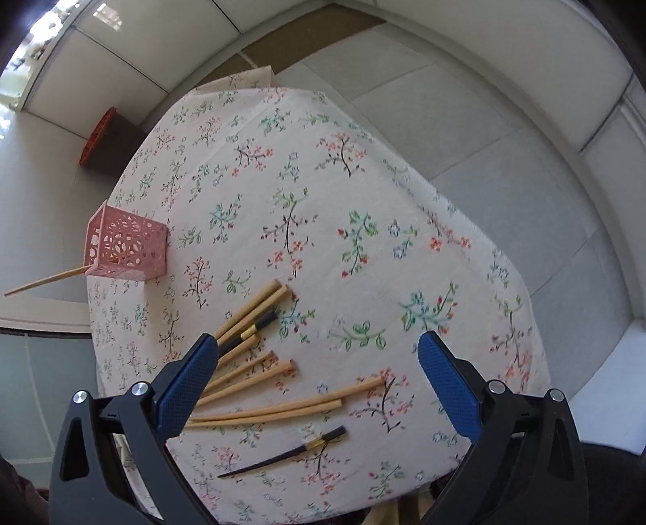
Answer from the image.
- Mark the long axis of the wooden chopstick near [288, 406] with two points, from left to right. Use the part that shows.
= [190, 419] and [383, 380]
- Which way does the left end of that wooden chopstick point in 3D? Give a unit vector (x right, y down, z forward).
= x=-0.86, y=0.44, z=0.25
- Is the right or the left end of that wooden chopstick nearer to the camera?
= the right end
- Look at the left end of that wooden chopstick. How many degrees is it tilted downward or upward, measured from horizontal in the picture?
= downward by 11°
